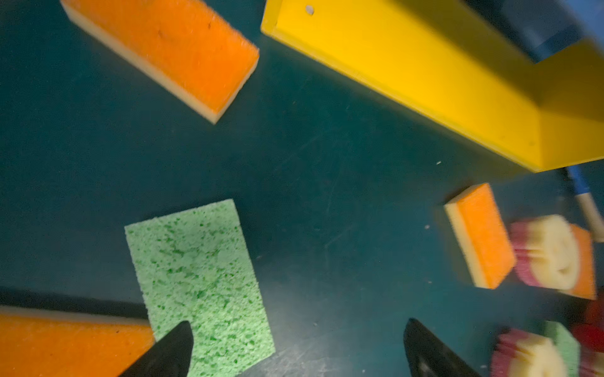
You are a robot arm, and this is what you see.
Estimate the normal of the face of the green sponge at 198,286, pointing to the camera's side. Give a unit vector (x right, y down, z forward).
(0.44, -0.21, -0.88)
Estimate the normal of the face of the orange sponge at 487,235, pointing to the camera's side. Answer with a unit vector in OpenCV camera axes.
(0.36, -0.19, -0.91)
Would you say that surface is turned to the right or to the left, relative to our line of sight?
Right
